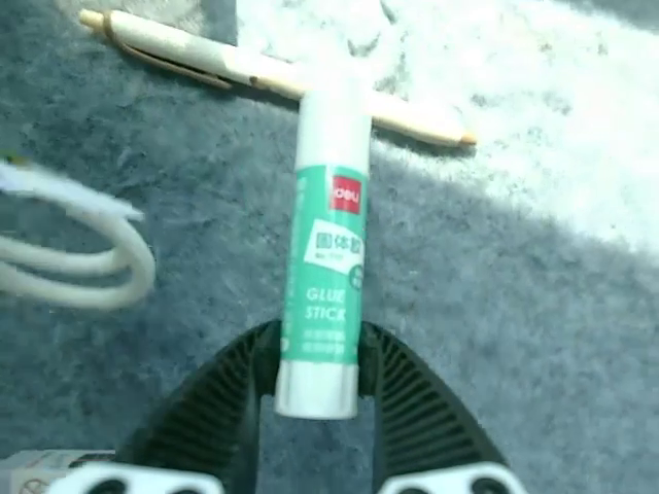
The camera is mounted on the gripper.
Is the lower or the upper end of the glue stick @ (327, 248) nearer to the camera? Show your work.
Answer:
Ends: lower (311, 418); upper (343, 79)
Axis, upper to lower (right, down, forward): [-0.09, 0.98, -0.17]
Result: Lower
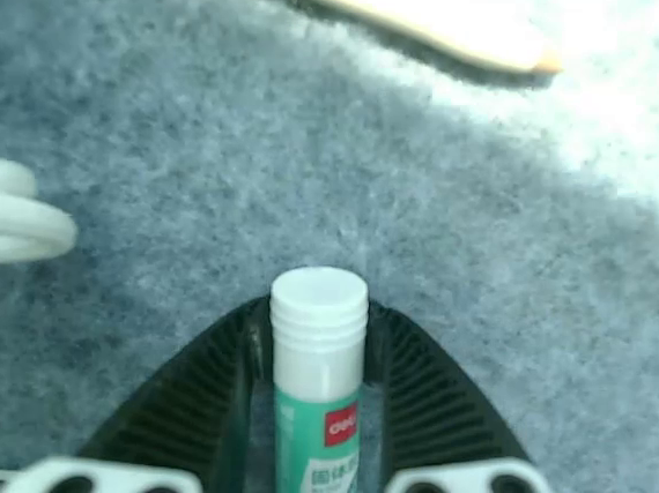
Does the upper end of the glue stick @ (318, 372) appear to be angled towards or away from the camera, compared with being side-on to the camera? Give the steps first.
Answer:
Ends: upper (316, 267); lower (319, 492)
Axis, lower to upper (right, down, forward): [-0.01, -0.95, -0.31]
Result: Towards
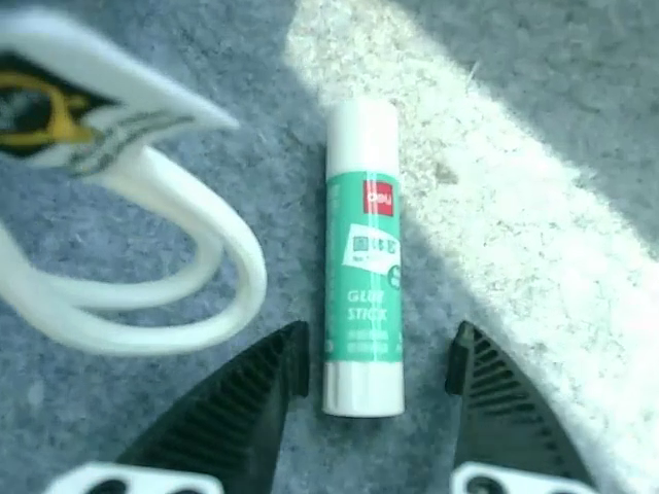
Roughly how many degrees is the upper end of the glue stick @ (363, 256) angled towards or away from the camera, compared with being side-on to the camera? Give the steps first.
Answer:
Ends: upper (361, 99); lower (366, 416)
Axis, lower to upper (right, down, forward): [0.00, -0.97, 0.23]
Result: Away by 14 deg
